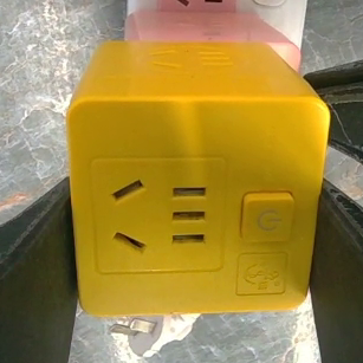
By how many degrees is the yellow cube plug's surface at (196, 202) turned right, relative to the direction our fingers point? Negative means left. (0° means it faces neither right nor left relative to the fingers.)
5
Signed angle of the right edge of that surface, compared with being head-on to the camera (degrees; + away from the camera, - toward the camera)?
4
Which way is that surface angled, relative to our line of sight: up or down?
down
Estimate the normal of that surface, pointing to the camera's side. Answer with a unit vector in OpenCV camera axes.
[0.04, 0.45, -0.89]
